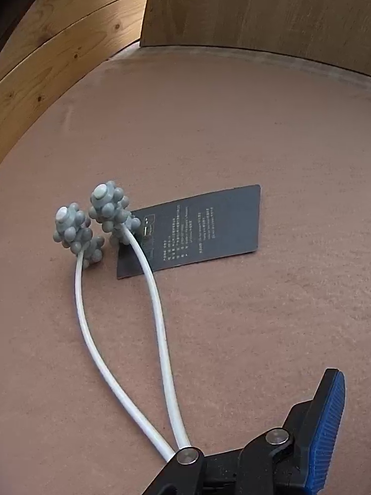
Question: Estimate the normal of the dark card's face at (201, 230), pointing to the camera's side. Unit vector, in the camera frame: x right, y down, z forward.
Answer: [-0.24, -0.51, -0.83]

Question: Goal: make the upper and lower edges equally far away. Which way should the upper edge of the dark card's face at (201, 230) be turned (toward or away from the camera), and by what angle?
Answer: turn it toward the camera by 34°

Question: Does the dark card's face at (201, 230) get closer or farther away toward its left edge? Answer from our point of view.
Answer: farther away

